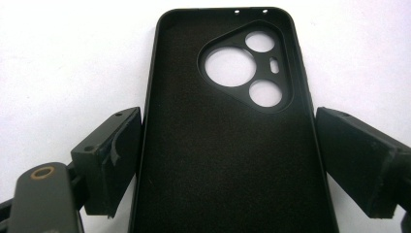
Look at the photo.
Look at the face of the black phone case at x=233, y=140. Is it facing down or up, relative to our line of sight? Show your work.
Normal (right, down, forward): [-0.01, -0.42, -0.91]
Result: up
